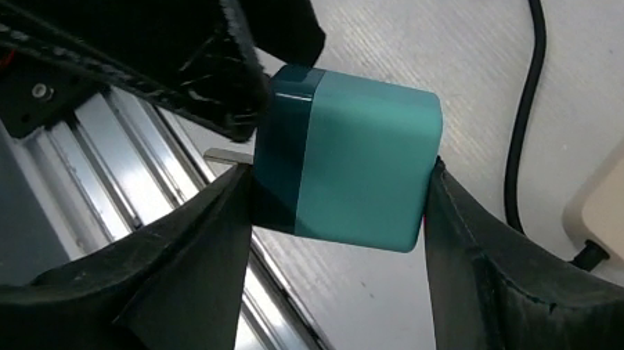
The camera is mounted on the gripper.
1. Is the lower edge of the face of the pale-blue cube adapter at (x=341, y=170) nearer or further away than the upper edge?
further away
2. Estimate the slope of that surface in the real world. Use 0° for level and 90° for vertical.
30 deg
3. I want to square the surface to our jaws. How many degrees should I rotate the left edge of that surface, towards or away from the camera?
turn it 2 deg towards the camera
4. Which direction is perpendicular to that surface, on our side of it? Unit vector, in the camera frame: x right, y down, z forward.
[-0.13, 0.32, -0.94]
